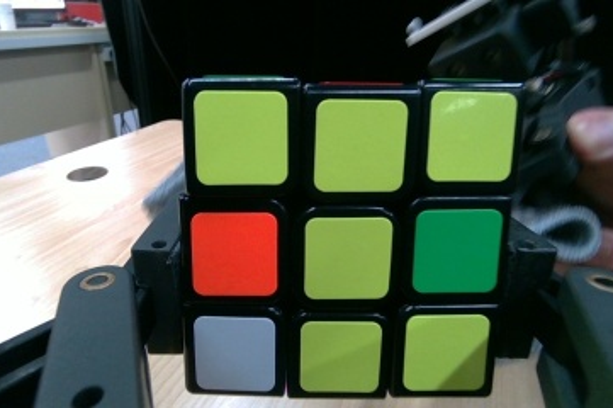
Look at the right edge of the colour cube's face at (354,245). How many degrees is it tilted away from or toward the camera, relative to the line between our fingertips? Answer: toward the camera by 2 deg
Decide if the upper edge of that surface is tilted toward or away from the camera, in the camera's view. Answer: toward the camera
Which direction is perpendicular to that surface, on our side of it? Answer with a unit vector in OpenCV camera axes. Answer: x=0.03, y=0.19, z=-0.98
